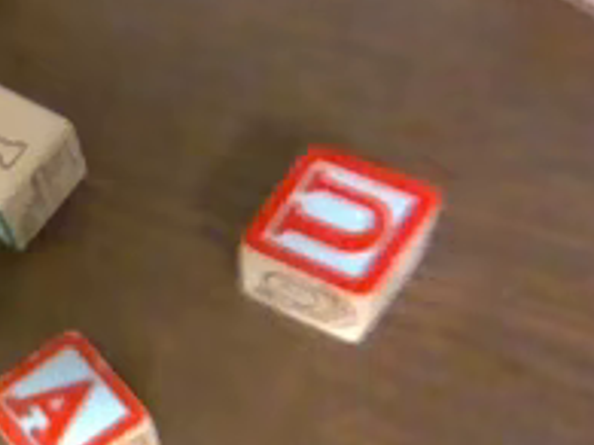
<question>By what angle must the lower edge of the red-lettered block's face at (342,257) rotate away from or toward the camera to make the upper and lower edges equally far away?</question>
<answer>turn it 22 deg away from the camera</answer>
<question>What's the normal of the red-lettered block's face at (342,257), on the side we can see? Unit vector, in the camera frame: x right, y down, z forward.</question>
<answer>[0.01, -0.41, -0.91]</answer>
